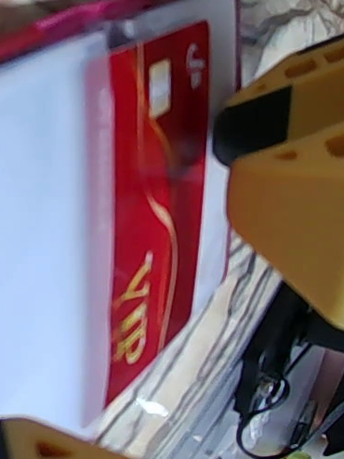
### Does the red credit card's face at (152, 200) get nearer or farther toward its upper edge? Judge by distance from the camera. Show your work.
Normal (right, down, forward): (0.88, 0.24, -0.40)
Result: Nearer

